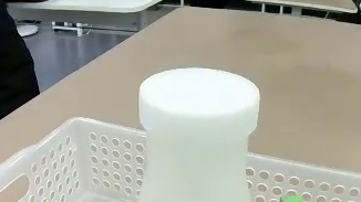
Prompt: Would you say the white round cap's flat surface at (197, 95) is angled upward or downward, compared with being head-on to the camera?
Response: Up.

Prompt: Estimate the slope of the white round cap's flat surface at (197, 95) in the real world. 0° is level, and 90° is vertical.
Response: 1 deg.

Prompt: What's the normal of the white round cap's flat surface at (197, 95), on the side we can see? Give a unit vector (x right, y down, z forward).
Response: (0.03, -0.90, -0.43)

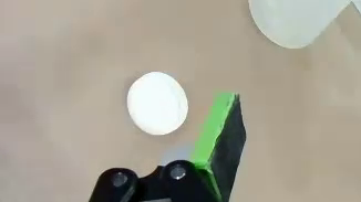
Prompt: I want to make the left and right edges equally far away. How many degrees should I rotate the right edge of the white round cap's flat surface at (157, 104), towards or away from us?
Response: Turn it 29 deg towards us.

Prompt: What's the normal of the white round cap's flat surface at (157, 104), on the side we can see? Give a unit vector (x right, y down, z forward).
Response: (0.51, -0.23, -0.83)

